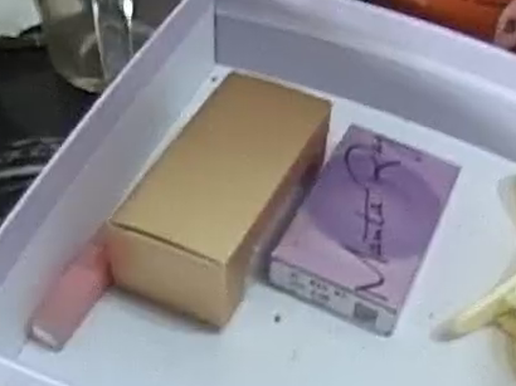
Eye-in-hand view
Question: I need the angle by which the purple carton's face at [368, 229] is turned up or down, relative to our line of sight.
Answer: up by 42°

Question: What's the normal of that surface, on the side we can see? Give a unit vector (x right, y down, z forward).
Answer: (0.08, -0.69, -0.72)

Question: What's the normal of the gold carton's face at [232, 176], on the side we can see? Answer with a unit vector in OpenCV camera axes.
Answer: (0.05, -0.71, -0.70)

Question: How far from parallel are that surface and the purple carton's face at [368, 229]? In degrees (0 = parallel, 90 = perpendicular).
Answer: 2°

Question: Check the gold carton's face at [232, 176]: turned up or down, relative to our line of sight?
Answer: up

